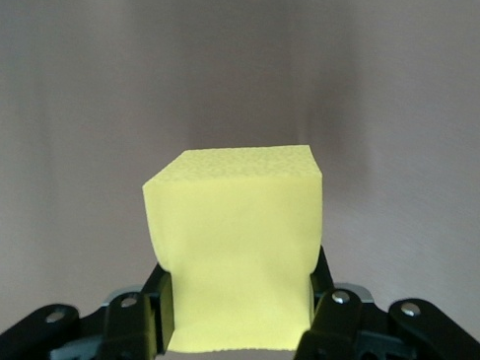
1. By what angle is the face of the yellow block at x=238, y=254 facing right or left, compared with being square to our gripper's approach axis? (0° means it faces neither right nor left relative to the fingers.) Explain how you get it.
Normal (right, down, forward): [-0.11, 0.23, -0.97]
Fingers: [0.07, -0.26, 0.96]
Result: 2° left
